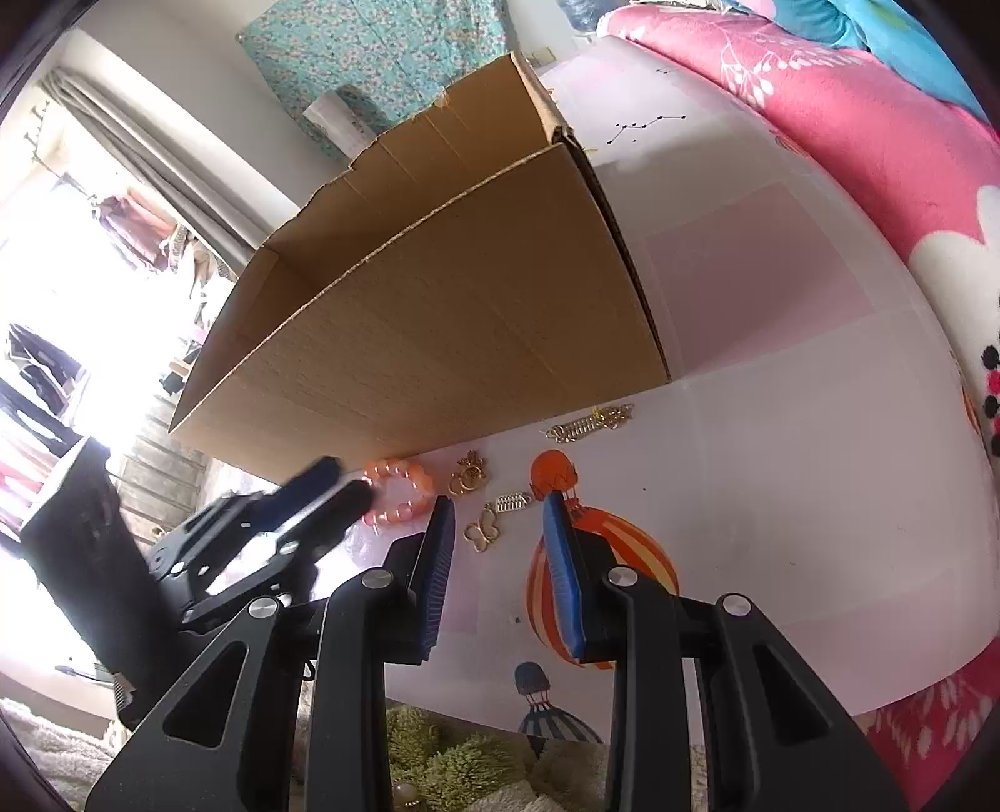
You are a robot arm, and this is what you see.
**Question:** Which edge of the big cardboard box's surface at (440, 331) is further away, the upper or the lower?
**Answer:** the lower edge

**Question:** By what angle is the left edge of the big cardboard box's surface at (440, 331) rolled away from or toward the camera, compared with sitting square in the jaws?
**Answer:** 1 deg toward the camera

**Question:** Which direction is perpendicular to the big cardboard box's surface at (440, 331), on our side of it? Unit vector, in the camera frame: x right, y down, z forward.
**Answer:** (0.02, 0.87, -0.50)

